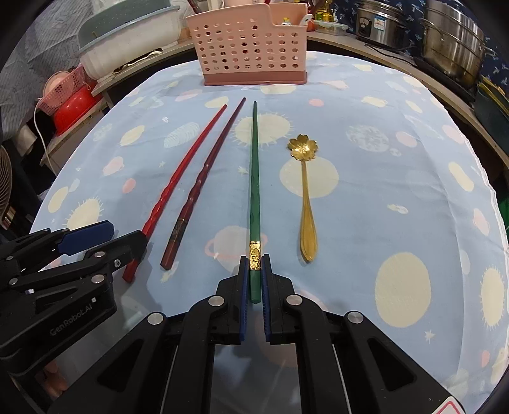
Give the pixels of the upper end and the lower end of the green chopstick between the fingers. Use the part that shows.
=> (254, 101) and (255, 303)
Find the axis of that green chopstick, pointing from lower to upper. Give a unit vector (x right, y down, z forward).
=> x=0.00, y=-0.83, z=0.56
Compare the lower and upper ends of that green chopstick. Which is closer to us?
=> Lower
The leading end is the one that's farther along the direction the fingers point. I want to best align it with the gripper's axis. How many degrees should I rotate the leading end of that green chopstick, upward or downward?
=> Turn it 43° down
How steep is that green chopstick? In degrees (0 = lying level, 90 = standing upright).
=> 1°
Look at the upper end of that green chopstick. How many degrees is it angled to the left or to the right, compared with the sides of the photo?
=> 0°
